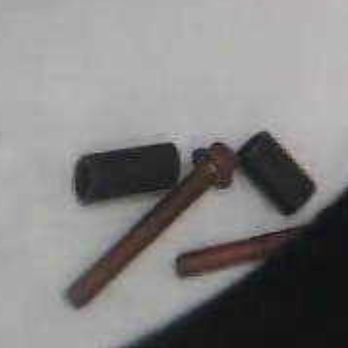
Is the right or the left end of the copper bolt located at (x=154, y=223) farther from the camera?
right
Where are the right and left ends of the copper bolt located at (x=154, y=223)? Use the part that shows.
(x=231, y=150) and (x=70, y=303)
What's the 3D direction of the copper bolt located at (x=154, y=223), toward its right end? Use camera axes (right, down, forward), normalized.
[0.70, -0.65, 0.30]
